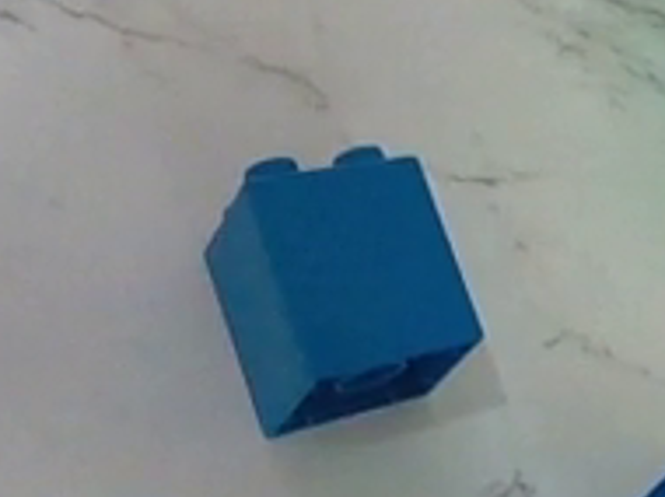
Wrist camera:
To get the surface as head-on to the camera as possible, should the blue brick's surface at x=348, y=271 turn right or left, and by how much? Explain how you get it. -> Normal (right, down, forward): x=0.23, y=-0.42, z=-0.88
Result: turn it left by 15 degrees
